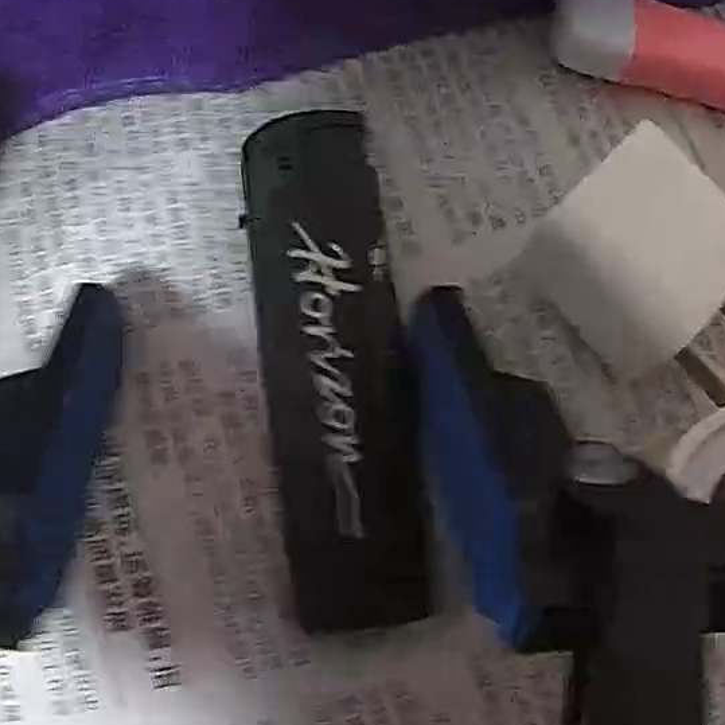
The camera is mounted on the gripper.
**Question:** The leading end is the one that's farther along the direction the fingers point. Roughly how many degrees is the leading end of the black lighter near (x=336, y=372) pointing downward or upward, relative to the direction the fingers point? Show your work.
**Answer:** Ends: upper (x=295, y=113); lower (x=375, y=628)
Axis, lower to upper (right, down, forward): x=-0.17, y=-0.97, z=0.18
Fingers: x=-0.12, y=-0.55, z=0.82
Result: Upward by 45°

